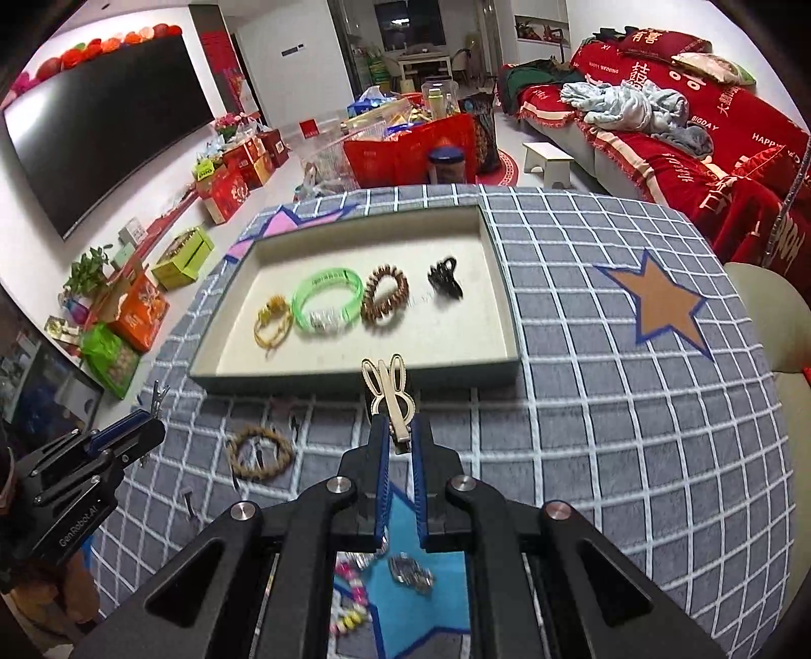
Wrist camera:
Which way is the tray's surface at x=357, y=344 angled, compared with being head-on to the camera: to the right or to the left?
left
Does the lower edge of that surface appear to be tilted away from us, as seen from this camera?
no
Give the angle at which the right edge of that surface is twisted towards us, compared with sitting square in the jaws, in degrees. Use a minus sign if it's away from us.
10
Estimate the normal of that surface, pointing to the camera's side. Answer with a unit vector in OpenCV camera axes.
[-0.16, -0.62, -0.77]
